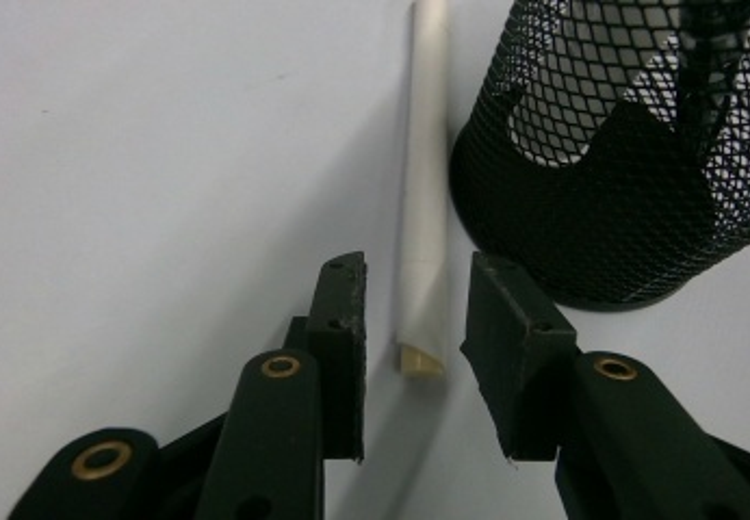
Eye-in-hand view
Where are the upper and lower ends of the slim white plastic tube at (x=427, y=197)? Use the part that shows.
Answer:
(x=433, y=0) and (x=421, y=376)
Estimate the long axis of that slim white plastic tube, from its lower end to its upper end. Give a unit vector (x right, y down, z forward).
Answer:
x=0.08, y=-0.89, z=0.44
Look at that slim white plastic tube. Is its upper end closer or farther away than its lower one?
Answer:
farther away
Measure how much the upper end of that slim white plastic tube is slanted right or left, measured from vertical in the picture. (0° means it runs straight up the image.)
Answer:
2 degrees right
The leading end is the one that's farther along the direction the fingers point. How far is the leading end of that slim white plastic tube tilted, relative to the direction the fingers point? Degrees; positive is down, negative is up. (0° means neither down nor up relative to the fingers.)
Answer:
-46
